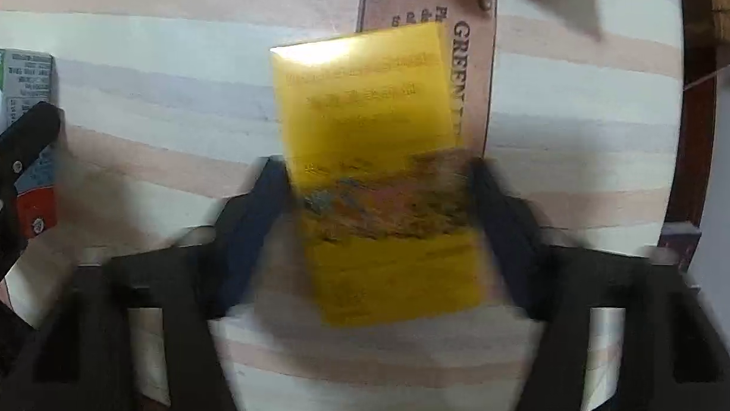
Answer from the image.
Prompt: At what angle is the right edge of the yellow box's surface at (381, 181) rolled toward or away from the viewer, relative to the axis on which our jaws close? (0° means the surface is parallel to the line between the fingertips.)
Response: 0°

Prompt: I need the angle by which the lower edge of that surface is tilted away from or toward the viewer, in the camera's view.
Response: away by 13°

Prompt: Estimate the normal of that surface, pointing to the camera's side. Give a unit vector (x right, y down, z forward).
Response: x=-0.02, y=0.29, z=-0.96

